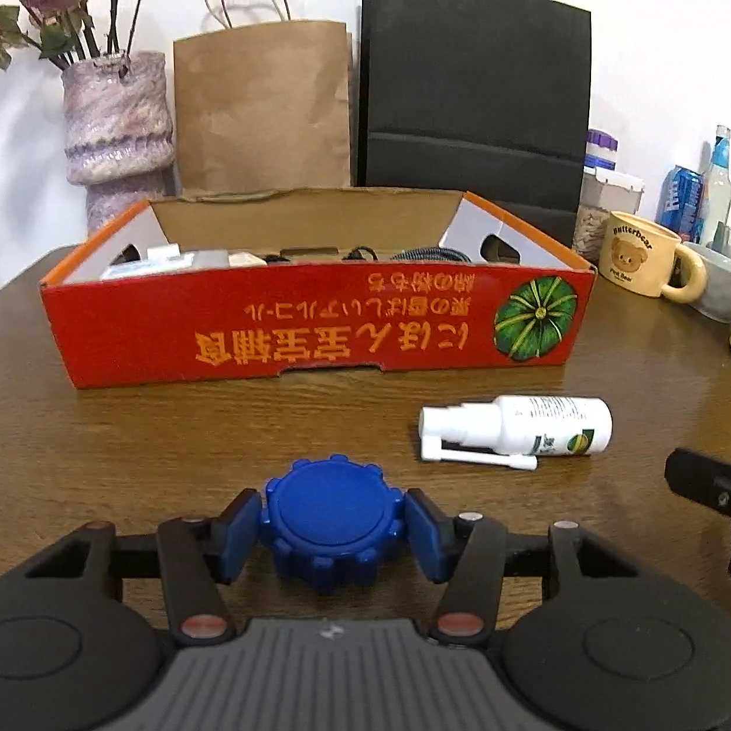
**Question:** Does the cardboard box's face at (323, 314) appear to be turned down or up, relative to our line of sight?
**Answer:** down

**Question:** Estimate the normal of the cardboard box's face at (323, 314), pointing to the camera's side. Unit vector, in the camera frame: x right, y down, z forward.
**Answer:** [0.16, 0.59, -0.79]

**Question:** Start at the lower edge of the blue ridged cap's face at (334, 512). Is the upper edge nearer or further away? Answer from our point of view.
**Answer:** further away

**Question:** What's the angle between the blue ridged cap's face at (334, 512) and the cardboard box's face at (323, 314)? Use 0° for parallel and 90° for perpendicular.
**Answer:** 88°

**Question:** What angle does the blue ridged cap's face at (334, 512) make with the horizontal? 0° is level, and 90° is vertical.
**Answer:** 4°

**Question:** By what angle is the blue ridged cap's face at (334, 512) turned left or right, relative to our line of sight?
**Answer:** 3° left

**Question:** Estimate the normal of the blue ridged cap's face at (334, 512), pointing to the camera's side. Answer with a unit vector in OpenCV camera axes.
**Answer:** [0.00, -0.82, -0.57]

